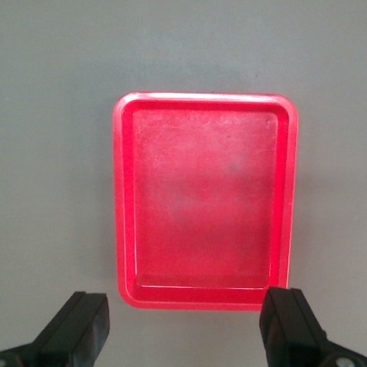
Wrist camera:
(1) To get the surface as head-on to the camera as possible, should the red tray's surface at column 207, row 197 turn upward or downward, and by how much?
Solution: turn it up by 13 degrees
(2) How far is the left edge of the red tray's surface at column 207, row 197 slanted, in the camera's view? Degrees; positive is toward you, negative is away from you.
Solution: -1
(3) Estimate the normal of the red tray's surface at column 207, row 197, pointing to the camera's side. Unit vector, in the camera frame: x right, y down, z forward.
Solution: (-0.09, 0.18, -0.98)
